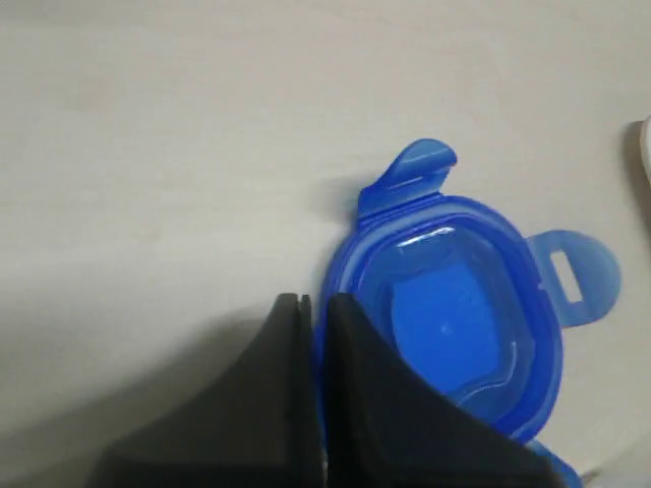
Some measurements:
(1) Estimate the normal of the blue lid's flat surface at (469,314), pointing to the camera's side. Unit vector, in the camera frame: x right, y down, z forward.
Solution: [0.41, -0.17, -0.90]
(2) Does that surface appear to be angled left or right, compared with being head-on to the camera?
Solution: right
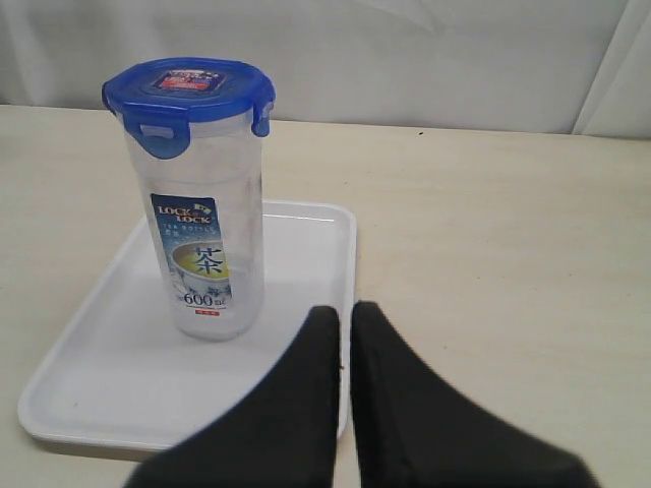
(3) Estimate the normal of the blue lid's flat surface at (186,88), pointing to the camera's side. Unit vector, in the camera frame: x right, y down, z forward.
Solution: [0.05, -0.81, -0.59]
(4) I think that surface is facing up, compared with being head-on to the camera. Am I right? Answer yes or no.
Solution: yes
